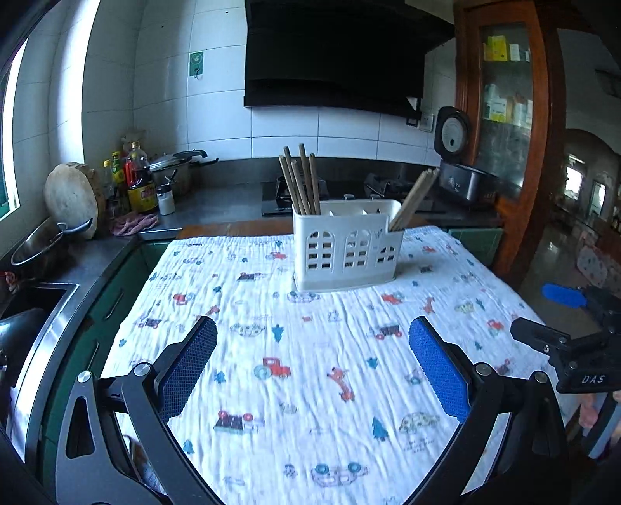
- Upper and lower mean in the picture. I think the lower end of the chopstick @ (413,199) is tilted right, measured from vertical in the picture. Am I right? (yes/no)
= No.
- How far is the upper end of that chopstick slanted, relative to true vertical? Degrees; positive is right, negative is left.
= 20
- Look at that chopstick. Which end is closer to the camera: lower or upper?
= Upper.
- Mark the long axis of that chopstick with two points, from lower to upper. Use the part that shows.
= (392,232) and (434,166)
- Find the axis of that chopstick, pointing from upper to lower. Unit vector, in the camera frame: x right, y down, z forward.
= (-0.14, 0.53, 0.84)
